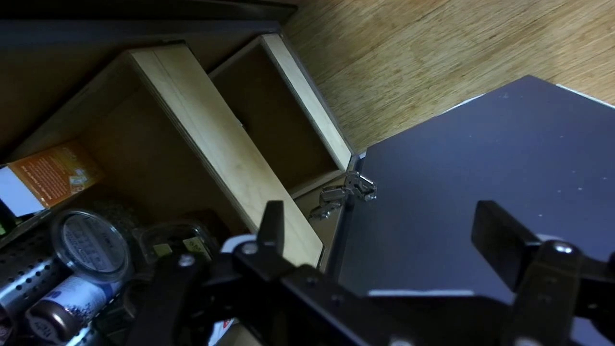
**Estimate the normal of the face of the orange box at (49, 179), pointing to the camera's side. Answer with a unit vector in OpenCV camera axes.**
(0.83, -0.42, -0.36)

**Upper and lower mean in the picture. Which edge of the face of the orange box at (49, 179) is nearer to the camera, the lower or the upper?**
lower

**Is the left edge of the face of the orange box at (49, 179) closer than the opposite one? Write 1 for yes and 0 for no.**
1

